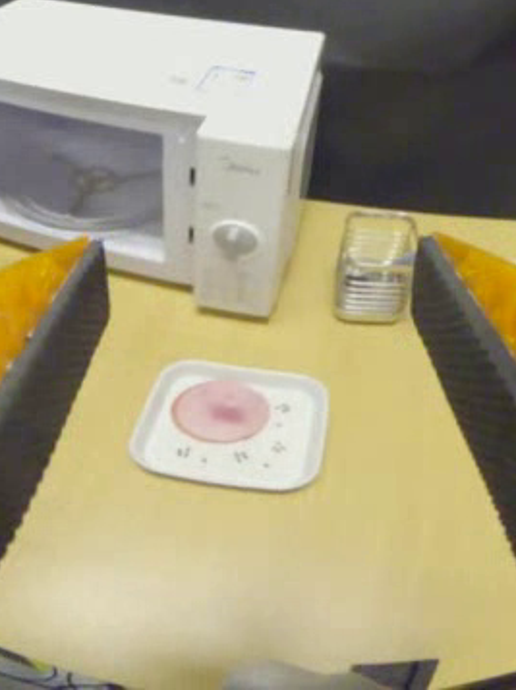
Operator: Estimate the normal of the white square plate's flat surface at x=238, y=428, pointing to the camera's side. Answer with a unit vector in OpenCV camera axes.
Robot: (0.09, -0.64, -0.77)
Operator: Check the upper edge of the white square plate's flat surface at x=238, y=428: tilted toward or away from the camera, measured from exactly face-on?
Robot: away from the camera
